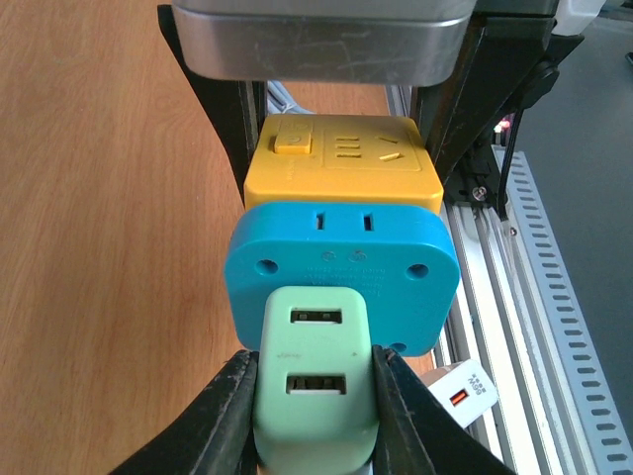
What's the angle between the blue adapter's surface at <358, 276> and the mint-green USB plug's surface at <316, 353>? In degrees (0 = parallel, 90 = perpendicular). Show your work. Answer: Normal (right, down, forward): x=-0.03, y=0.60, z=-0.80
Other normal: x=0.03, y=-0.74, z=-0.67
Result: 85°
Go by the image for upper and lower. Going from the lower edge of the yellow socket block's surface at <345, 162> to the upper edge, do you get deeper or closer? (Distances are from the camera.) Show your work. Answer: Normal (right, down, forward): x=0.03, y=-0.72, z=-0.69
Result: Deeper
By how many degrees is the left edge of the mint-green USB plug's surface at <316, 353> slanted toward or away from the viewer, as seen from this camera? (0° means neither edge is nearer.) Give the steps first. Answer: Normal (right, down, forward): x=0.03, y=-0.74, z=-0.67
Result: Toward by 2°
